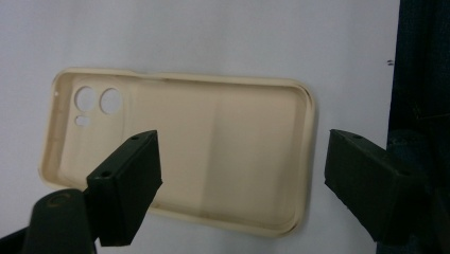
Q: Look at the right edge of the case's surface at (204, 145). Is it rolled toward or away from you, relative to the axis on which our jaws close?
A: Toward me.
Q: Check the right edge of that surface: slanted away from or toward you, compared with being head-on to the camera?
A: Toward me.
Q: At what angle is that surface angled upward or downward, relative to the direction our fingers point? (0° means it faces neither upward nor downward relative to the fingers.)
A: Upward by 22°.
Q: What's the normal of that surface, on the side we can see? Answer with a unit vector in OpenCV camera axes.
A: (-0.23, -0.07, -0.97)
